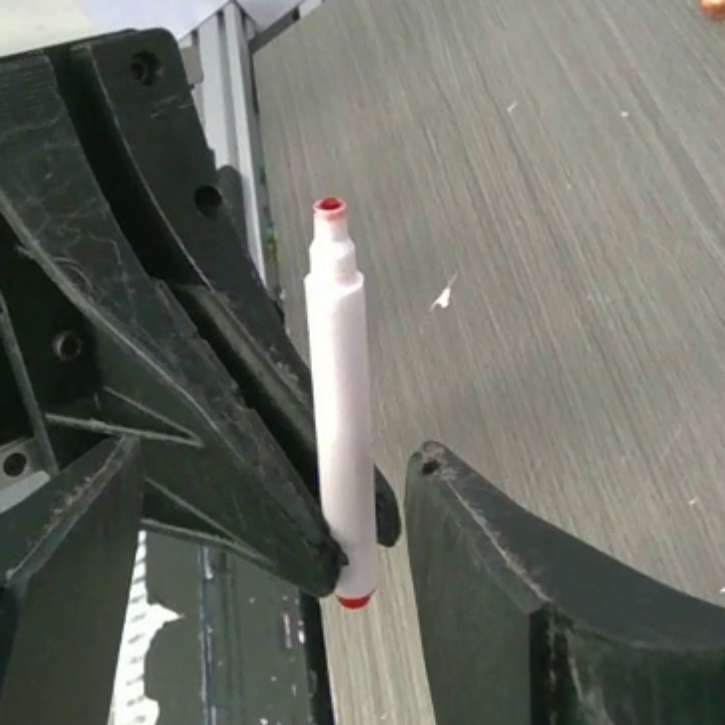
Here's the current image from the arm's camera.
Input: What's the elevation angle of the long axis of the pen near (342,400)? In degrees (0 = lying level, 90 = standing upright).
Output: 52 degrees
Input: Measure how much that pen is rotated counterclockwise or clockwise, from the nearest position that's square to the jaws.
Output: counterclockwise by 6 degrees
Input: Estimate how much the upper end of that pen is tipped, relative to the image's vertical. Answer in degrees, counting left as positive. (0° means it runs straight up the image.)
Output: 4
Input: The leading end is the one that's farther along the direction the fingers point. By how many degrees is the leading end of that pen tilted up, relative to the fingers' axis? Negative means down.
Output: 73
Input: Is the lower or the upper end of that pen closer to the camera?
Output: upper
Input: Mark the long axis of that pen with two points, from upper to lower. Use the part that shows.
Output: (327,198) and (357,608)
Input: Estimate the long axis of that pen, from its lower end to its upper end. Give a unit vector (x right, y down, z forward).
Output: (-0.05, -0.83, -0.56)
